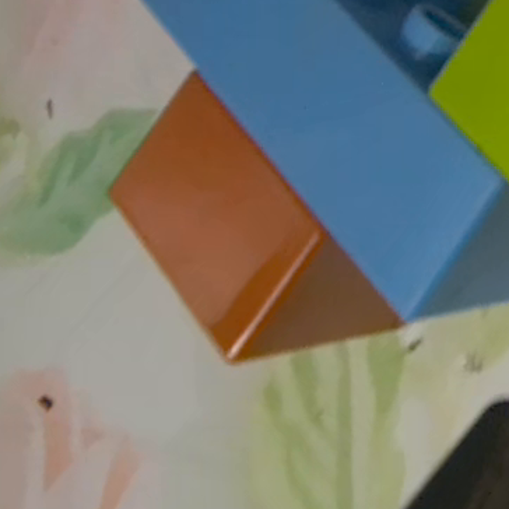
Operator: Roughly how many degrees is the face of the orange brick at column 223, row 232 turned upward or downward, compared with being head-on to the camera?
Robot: 4° down
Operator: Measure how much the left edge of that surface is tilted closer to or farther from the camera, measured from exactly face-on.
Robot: 43° farther
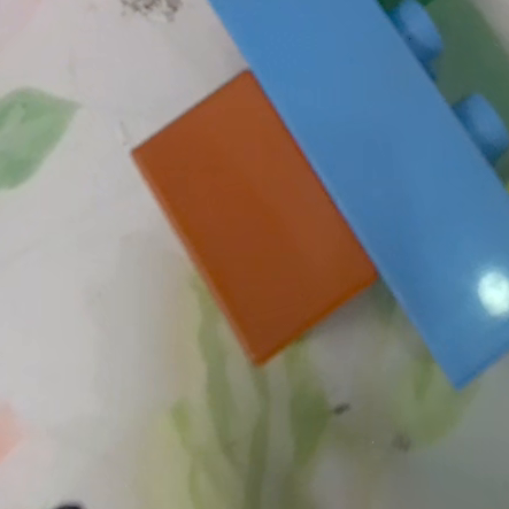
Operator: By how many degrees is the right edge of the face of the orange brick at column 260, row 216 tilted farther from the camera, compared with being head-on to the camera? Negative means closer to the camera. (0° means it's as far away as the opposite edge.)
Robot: -9
